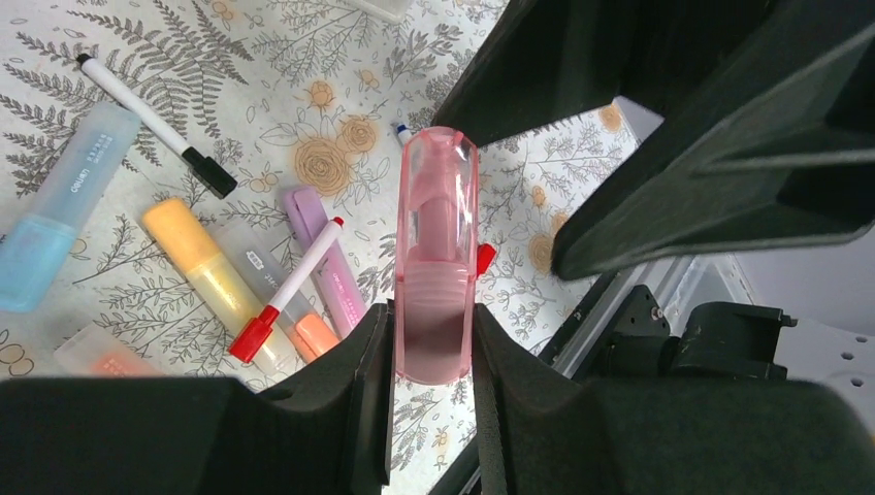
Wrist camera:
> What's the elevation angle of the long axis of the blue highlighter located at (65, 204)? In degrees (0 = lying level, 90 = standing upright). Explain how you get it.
Ends: upper (120, 107); lower (2, 311)
Axis, lower to upper (right, down, forward): (0.19, -0.91, 0.38)
Up: (0.53, -0.18, -0.83)
Result: 3 deg
